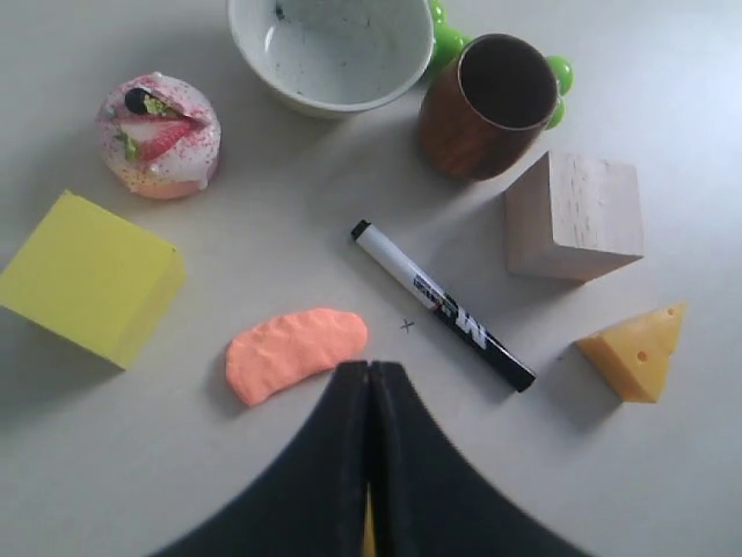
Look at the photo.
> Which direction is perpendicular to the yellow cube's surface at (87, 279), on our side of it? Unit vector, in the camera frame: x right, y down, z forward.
x=0.23, y=-0.26, z=-0.94
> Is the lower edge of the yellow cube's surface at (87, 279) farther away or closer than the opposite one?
closer
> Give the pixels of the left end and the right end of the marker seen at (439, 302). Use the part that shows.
(356, 225) and (529, 385)
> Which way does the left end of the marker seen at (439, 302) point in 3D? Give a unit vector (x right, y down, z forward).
x=-0.73, y=-0.68, z=0.00
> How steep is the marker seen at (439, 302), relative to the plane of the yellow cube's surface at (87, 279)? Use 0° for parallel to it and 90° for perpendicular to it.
0 degrees
